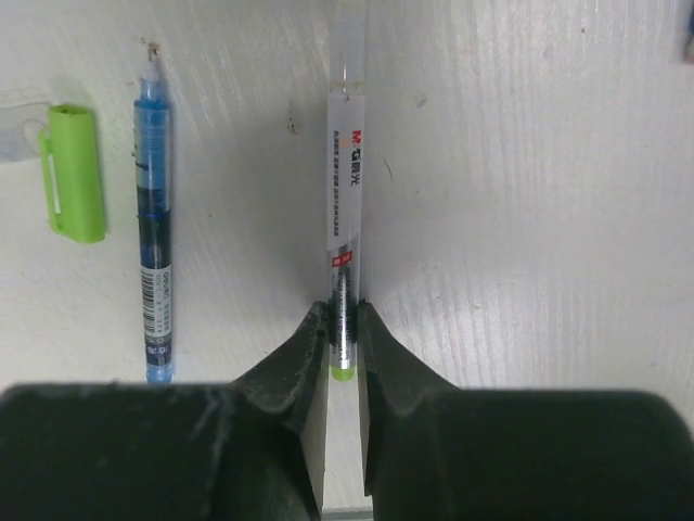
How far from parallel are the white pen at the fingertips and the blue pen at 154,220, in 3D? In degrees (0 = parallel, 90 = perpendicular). 12 degrees
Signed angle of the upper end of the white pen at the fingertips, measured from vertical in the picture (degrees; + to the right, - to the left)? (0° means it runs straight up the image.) 1
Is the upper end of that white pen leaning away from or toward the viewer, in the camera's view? Toward the viewer
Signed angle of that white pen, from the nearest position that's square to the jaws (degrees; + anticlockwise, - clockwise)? -1
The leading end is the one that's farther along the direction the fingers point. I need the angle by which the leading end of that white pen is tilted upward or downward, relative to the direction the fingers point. Upward by 63 degrees
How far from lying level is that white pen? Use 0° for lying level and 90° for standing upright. 6 degrees
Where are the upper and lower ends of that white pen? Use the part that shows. 347,0 and 342,380
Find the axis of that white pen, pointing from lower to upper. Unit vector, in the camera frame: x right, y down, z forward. [0.01, -0.92, -0.39]
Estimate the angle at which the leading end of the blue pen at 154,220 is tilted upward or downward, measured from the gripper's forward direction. Upward by 68 degrees
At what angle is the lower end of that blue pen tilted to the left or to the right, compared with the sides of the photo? To the right by 1 degree
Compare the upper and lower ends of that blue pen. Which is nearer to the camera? The upper end
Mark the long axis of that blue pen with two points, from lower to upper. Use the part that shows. 157,383 and 152,44
